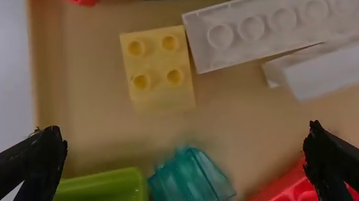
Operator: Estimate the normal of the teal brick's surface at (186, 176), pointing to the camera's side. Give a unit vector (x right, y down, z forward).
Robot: [0.00, -0.14, -0.99]
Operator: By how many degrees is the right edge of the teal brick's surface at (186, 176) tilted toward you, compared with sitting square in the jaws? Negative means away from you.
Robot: -1
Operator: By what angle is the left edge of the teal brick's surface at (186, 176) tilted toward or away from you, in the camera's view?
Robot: 2 deg toward.
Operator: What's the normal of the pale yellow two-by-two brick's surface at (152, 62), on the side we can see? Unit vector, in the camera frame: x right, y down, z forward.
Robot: [-0.05, 0.20, -0.98]
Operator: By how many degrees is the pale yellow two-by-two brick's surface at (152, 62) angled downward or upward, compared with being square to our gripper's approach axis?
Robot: 26 deg up.
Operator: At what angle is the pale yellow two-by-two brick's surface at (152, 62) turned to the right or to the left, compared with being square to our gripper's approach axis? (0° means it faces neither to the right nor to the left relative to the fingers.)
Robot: 2 deg left.
